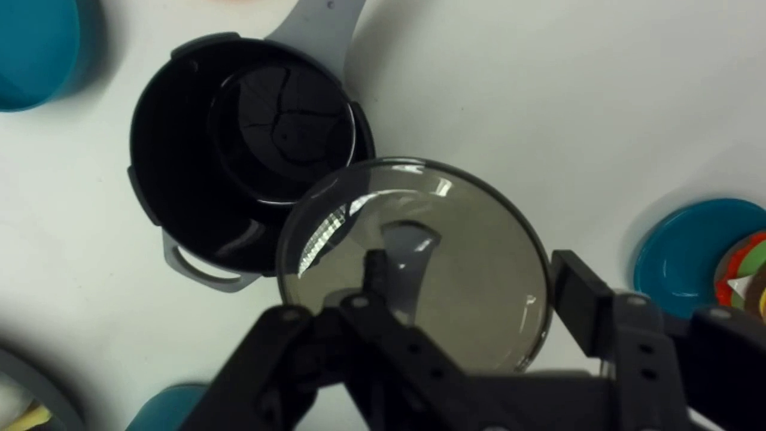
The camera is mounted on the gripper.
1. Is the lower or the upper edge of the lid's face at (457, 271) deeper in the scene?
lower
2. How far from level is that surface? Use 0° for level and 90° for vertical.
7°
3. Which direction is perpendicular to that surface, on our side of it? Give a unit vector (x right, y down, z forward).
(-0.03, 0.28, -0.96)
